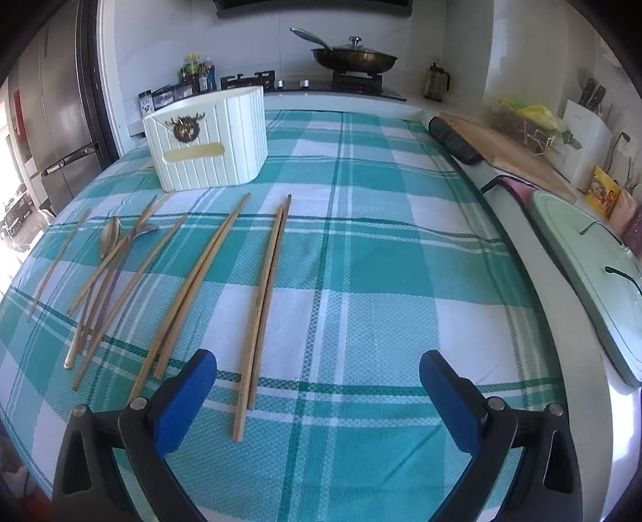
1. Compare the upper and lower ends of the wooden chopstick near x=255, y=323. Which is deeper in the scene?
Upper.
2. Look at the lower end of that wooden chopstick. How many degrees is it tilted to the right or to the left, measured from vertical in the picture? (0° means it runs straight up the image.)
11° left.
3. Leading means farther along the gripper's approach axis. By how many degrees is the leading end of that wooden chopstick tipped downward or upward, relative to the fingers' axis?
35° up.
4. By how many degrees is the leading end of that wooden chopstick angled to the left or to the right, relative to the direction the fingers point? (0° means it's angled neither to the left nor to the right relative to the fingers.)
2° right.
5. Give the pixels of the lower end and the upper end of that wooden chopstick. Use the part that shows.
x=237, y=442 and x=281, y=204
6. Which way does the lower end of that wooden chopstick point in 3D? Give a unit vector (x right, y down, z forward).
[-0.02, 0.72, -0.70]
